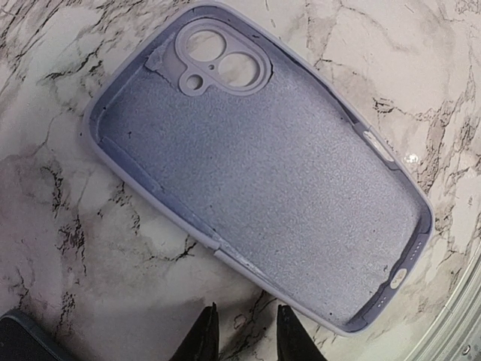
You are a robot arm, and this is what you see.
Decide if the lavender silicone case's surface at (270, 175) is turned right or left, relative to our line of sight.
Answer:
Right.
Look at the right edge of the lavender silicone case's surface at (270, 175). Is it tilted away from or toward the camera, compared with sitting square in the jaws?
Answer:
Away from the camera.
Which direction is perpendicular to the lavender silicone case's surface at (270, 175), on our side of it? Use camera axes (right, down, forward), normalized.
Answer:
(0.13, -0.02, -0.99)
